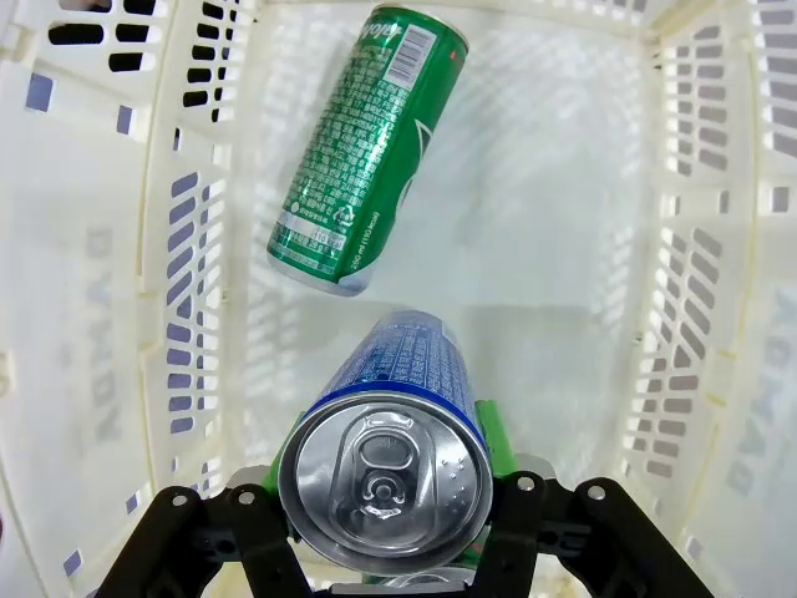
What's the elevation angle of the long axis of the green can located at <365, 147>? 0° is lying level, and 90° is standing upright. 1 degree
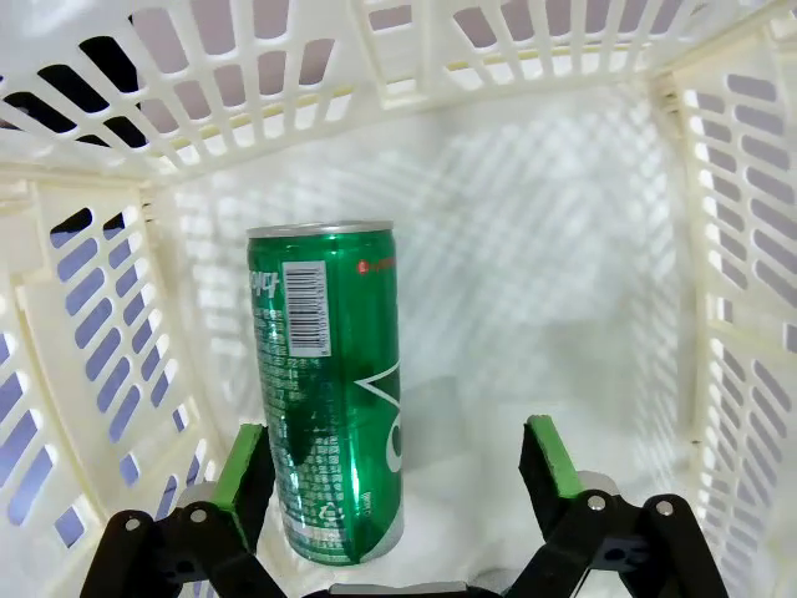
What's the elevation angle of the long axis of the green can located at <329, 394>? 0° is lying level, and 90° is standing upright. 3 degrees
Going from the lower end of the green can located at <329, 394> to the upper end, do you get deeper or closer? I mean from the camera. closer
